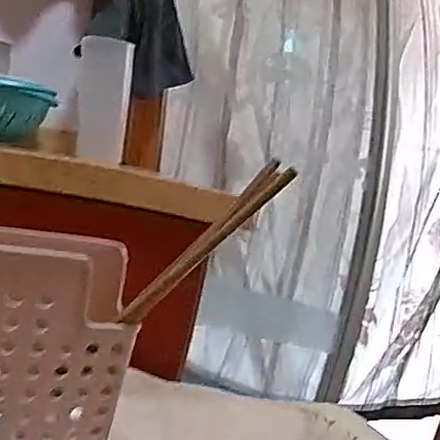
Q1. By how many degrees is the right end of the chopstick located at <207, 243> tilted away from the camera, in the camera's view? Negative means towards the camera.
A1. -9

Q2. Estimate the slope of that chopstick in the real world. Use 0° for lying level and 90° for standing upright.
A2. 55°.

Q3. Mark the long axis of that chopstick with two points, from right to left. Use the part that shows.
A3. <288, 163> and <121, 323>

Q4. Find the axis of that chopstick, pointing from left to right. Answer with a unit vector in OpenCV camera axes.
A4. x=0.73, y=-0.68, z=-0.11

